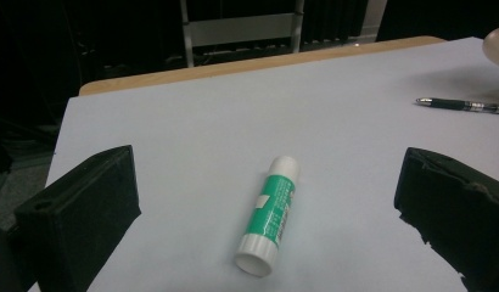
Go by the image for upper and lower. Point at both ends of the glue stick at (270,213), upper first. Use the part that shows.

(287,156) and (252,274)

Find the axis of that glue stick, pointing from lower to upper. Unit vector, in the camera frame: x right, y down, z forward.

x=0.29, y=-0.60, z=0.74

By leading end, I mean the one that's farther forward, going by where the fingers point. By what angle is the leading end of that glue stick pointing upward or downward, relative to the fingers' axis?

22 deg up.

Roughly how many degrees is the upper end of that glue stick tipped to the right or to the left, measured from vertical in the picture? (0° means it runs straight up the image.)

16 deg right.

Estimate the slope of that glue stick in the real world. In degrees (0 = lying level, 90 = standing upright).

1 deg.

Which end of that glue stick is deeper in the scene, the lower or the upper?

Upper.

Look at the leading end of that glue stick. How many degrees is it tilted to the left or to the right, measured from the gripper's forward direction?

20 deg right.

